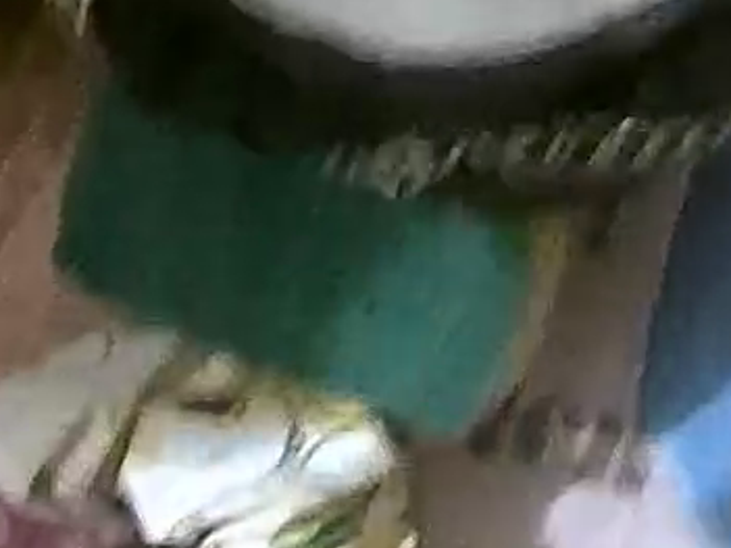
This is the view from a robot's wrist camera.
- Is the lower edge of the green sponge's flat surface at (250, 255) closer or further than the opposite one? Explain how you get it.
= Normal (right, down, forward): [-0.37, 0.31, -0.87]
Result: further
